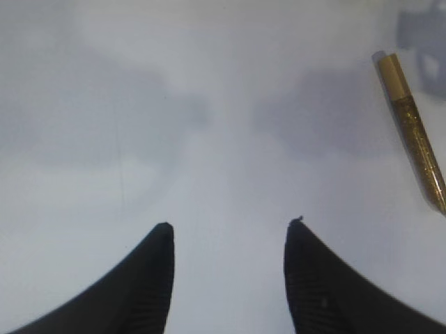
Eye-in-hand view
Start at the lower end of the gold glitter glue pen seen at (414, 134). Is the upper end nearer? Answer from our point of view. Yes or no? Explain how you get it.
Ends: upper (385, 56); lower (444, 215)
Axis, lower to upper (right, down, forward): [-0.39, -0.91, -0.12]
Result: yes

